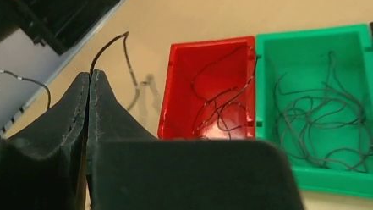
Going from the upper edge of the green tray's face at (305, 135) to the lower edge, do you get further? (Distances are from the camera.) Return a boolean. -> false
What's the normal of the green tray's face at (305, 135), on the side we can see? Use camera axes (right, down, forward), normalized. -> x=-0.34, y=-0.37, z=-0.86
